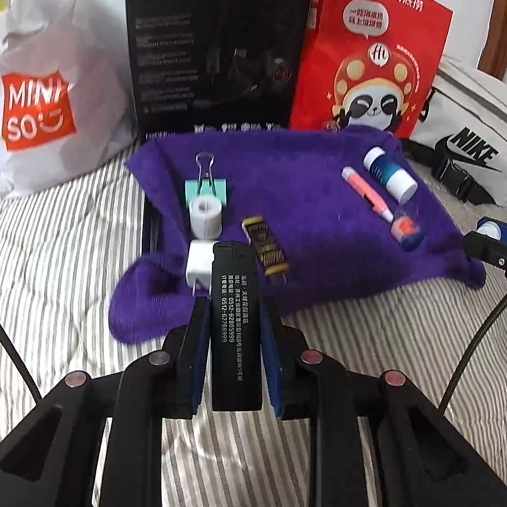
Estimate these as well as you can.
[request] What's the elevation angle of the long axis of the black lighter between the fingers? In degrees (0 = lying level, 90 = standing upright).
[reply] 8°
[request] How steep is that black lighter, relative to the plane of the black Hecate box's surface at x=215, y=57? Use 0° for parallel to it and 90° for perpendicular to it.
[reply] 76°
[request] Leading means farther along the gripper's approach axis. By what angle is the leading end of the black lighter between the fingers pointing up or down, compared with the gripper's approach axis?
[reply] up by 44°
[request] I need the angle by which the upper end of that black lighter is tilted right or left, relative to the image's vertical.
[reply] 0°
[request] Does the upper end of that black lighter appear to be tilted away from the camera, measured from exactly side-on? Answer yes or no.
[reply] yes
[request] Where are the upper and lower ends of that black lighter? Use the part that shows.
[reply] x=236, y=241 and x=236, y=412
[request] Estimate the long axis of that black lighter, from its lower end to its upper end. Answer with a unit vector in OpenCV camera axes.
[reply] [-0.03, -0.90, 0.44]
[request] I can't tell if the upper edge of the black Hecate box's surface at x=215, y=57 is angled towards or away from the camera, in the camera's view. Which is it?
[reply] towards the camera
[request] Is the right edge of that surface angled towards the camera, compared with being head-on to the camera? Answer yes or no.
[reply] no
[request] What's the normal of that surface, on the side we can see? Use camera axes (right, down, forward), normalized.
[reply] [0.24, 0.81, -0.54]
